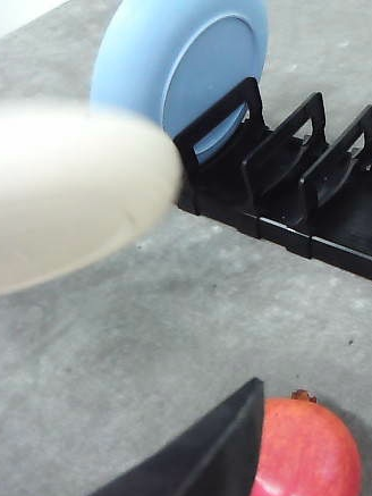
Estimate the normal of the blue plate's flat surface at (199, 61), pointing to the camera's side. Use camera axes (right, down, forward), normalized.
x=0.74, y=0.55, z=-0.38
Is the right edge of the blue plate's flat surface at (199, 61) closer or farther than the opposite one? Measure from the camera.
farther
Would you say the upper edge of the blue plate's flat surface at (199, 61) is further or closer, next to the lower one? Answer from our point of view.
closer
